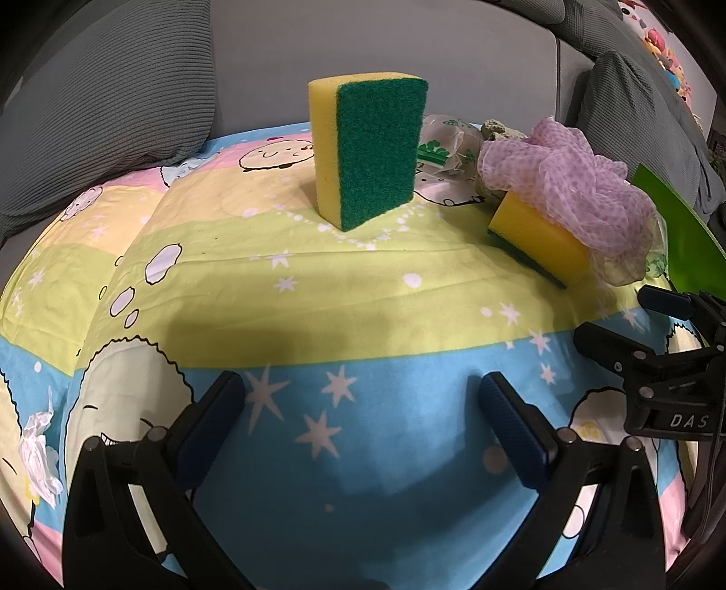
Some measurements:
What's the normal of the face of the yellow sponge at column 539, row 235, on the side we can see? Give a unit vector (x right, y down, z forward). [-0.66, 0.61, -0.42]
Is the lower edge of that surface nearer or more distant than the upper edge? more distant
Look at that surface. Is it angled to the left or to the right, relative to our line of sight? left
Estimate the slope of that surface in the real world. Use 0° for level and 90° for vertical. 86°
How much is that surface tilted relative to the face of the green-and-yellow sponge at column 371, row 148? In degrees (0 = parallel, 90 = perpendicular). 79°
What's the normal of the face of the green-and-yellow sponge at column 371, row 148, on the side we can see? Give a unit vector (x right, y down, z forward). [0.61, 0.61, -0.51]
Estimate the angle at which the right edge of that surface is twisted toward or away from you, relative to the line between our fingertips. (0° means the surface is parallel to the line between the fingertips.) away by 37°
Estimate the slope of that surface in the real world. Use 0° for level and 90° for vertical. 89°
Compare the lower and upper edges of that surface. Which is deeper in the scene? lower
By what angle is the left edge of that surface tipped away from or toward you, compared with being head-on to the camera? toward by 41°
